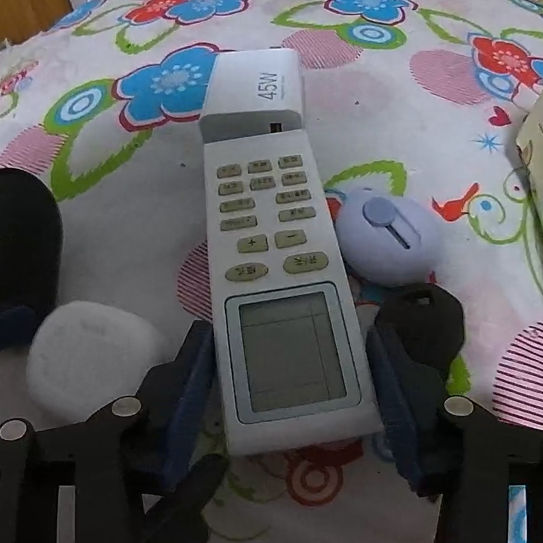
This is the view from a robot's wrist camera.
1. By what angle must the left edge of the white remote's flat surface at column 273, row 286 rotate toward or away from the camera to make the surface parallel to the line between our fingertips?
Turn it toward the camera by 2 degrees.
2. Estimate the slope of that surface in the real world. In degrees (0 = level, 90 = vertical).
1 degree.
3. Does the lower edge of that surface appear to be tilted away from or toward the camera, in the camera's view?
Toward.
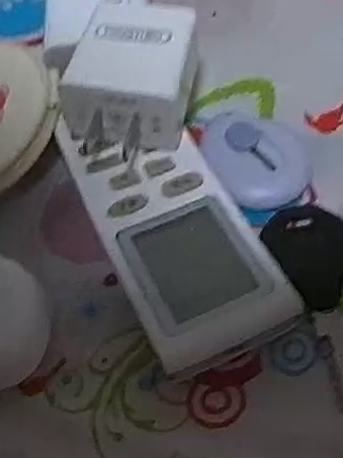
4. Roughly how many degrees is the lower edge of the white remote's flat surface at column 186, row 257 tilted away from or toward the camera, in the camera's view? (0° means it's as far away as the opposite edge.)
Toward by 27 degrees.
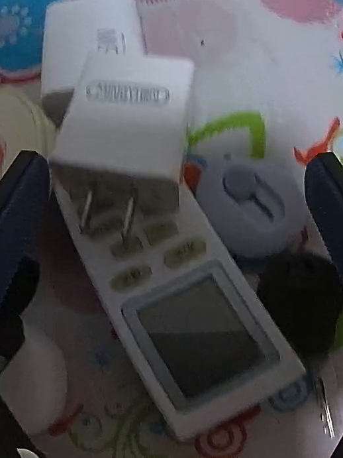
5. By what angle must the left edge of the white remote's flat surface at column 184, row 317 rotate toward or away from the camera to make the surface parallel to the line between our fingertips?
Turn it toward the camera by 1 degree.
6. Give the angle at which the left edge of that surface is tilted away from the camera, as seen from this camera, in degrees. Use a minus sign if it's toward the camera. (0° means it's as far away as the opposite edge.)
0
